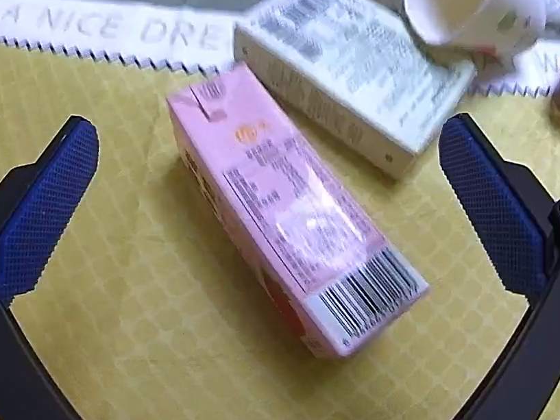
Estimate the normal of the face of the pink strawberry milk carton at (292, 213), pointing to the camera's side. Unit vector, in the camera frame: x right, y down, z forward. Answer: [0.04, -0.35, -0.94]
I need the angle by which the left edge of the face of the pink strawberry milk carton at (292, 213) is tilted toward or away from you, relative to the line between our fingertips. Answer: 1° away
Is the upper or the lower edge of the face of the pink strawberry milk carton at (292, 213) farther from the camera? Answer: upper
